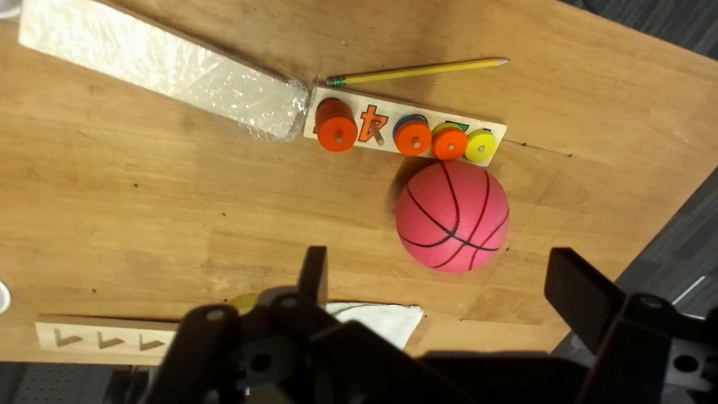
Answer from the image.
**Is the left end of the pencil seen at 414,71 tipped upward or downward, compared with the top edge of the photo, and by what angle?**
7° down

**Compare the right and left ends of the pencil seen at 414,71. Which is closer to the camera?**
left

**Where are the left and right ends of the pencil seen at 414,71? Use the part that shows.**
326,82 and 509,60

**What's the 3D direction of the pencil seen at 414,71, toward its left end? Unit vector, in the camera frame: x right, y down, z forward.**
x=-0.98, y=0.15, z=-0.10

